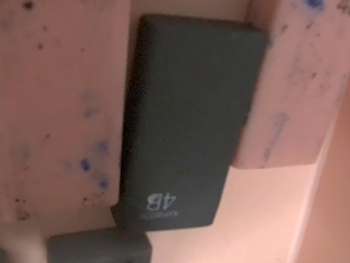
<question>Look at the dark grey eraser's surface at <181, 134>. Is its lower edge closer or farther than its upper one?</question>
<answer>Farther</answer>
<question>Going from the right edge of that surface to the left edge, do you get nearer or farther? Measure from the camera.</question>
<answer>Nearer</answer>
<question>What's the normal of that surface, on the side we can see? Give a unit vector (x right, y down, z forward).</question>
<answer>x=0.39, y=0.43, z=-0.81</answer>
